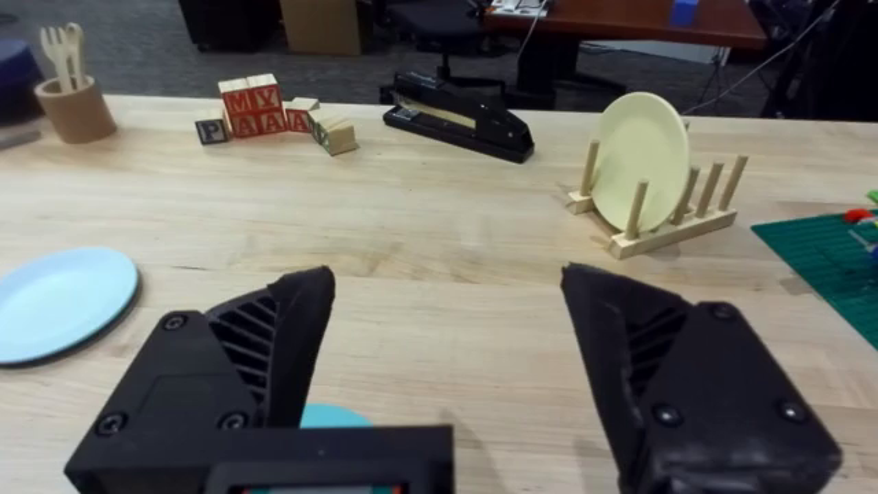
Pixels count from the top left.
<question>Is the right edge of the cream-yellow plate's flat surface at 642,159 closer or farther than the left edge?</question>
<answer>Closer.</answer>
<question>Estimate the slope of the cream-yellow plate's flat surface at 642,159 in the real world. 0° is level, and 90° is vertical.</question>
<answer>80 degrees.</answer>
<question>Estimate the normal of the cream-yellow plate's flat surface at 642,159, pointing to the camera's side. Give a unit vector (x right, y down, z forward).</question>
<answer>x=-0.94, y=0.07, z=-0.33</answer>
